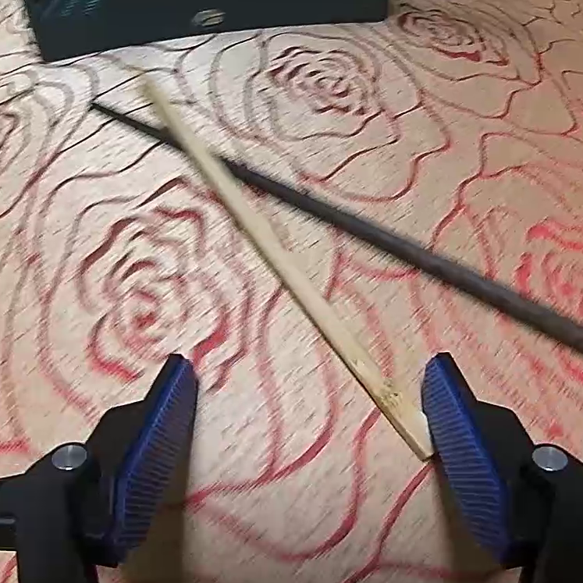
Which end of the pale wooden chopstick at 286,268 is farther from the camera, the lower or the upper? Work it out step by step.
Ends: upper 143,79; lower 434,454
Axis, lower to upper (right, down, forward): (-0.54, -0.71, 0.45)
Result: The upper end

